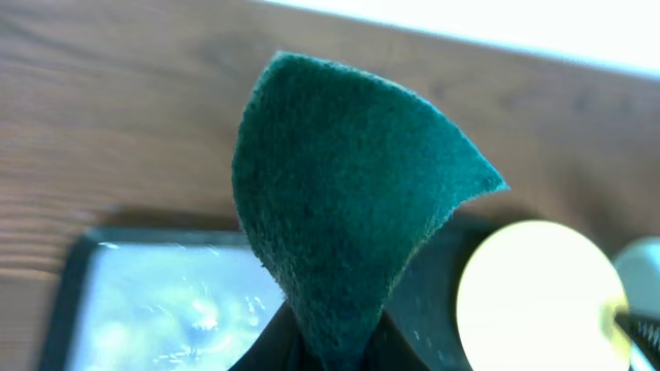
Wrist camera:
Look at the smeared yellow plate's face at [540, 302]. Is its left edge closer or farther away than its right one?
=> closer
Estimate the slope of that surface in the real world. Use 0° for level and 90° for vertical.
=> 7°
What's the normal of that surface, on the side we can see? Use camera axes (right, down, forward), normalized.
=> (0.11, -0.28, -0.95)
